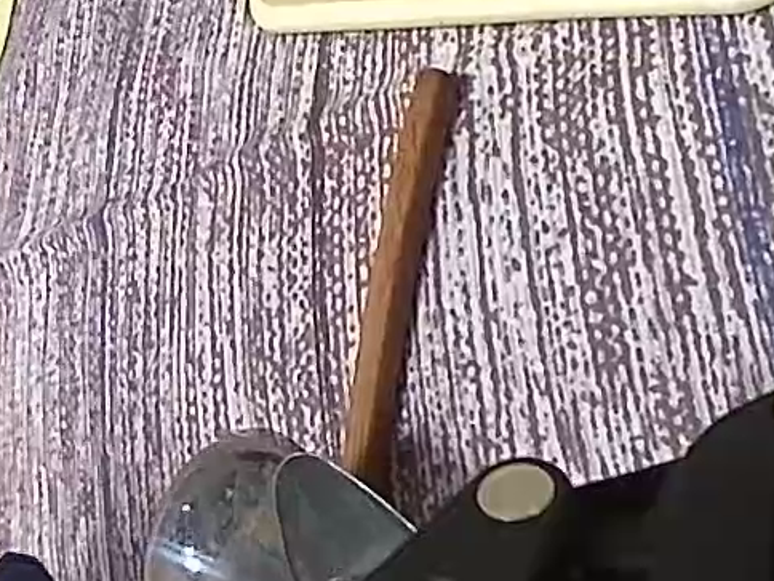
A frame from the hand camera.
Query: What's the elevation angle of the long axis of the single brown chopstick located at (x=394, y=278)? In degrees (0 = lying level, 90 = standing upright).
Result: 0°
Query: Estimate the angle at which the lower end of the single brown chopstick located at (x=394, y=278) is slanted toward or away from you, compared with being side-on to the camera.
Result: toward by 8°
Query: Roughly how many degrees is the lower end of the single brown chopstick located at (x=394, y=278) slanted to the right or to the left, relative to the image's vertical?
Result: left by 11°
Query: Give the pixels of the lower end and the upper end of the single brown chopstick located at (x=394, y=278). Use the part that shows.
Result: (x=364, y=489) and (x=442, y=70)
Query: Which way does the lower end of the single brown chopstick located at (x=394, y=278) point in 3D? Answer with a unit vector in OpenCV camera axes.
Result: (-0.23, 0.96, -0.13)
